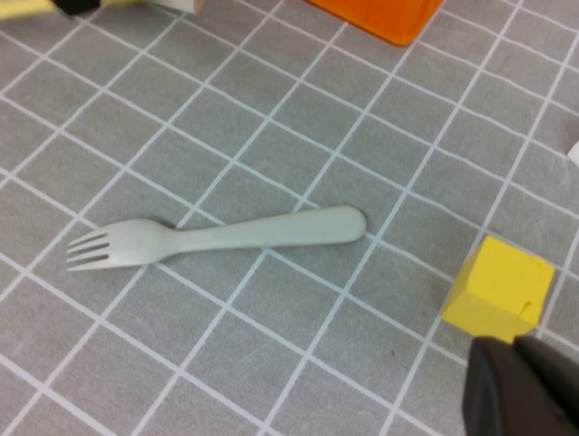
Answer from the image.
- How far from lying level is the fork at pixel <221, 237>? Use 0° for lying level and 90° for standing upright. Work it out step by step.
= Ends: right <366, 223>; left <65, 251>
Axis, left to right (right, down, forward): x=0.98, y=-0.09, z=0.20
Up: x=0.08, y=-0.49, z=-0.87
Result: 3°
